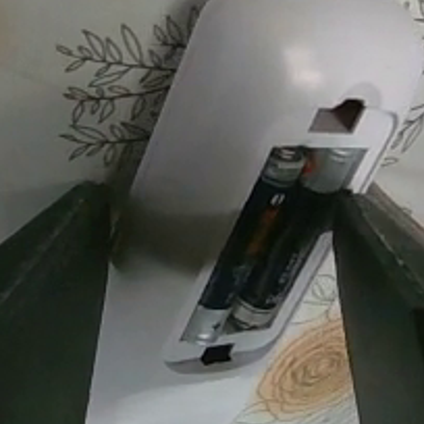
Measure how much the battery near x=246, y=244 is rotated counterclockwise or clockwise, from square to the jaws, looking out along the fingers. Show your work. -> Ends: upper x=296, y=145; lower x=194, y=345
Axis, lower to upper (right, down, forward): [0.37, -0.77, -0.52]
Fingers: [0.02, -0.84, 0.54]
Result: 24° clockwise
